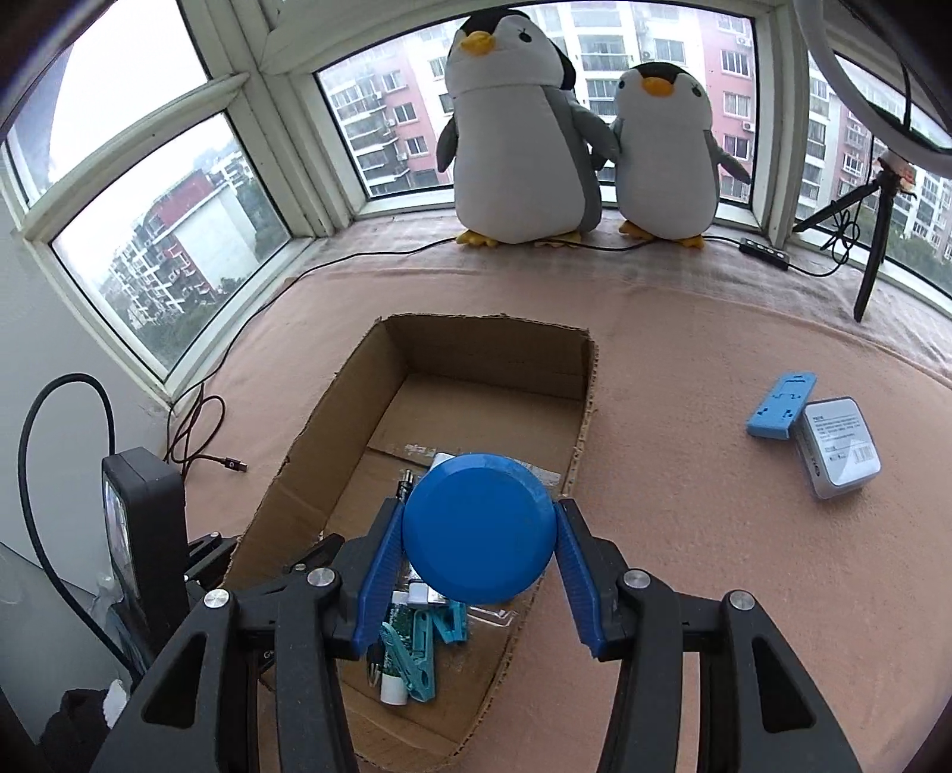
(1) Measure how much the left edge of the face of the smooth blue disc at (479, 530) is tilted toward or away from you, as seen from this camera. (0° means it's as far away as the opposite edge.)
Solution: away by 2 degrees
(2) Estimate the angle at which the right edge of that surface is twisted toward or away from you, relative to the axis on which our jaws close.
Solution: toward by 3 degrees
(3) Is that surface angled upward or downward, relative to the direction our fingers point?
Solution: up
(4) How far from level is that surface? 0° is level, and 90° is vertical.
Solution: 24 degrees
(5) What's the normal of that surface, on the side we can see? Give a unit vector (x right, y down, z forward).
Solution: x=-0.05, y=-0.29, z=-0.96
